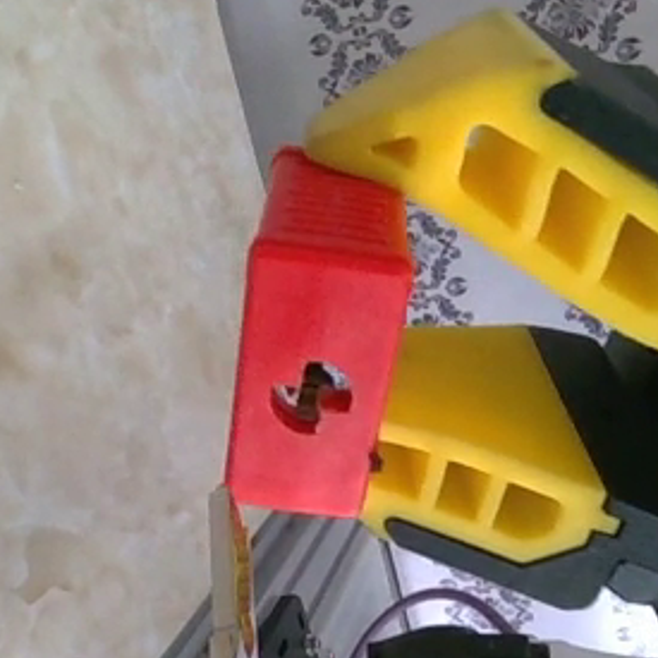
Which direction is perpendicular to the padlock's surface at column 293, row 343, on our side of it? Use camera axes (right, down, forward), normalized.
x=-0.02, y=0.42, z=-0.91
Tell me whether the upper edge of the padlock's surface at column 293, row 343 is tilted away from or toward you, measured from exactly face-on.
Toward
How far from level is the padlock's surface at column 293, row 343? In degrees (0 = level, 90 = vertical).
80 degrees
